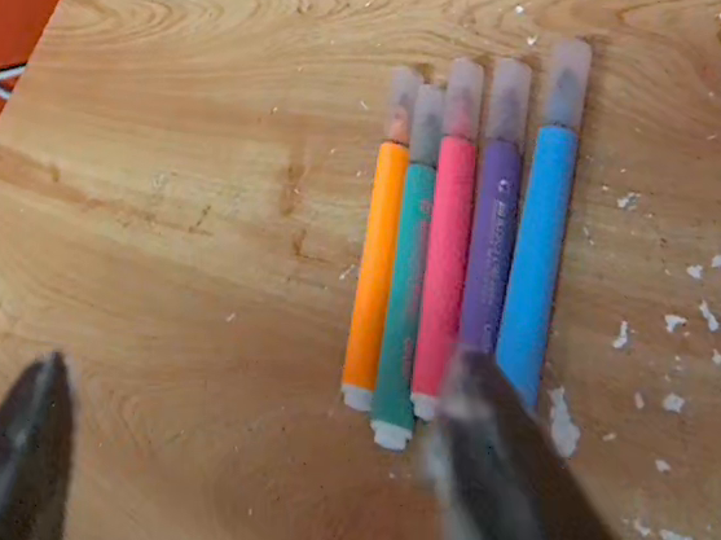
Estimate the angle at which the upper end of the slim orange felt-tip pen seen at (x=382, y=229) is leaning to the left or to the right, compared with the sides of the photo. right by 9°
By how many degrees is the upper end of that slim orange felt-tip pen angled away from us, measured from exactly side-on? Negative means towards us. 21
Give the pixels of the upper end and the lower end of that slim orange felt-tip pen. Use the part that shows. (x=406, y=67) and (x=355, y=409)
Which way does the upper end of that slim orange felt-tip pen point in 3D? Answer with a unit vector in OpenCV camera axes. [0.19, -0.93, 0.30]
